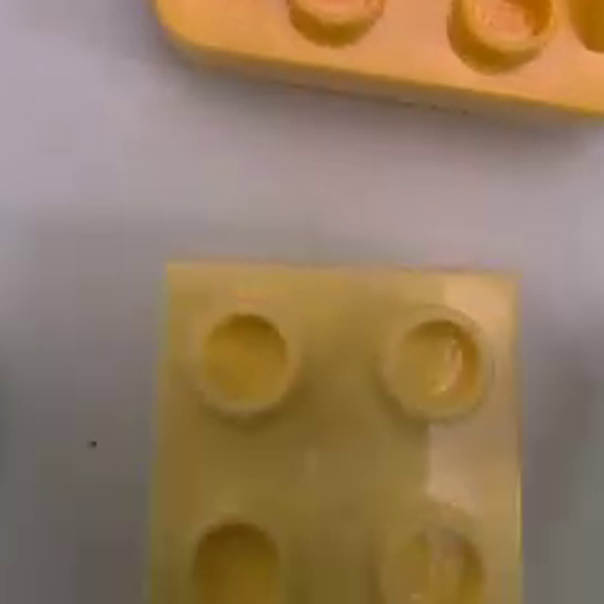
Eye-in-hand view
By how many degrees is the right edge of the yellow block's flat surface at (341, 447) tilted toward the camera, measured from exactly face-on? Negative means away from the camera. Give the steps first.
Normal (right, down, forward): [0.03, 0.02, -1.00]
Result: -4

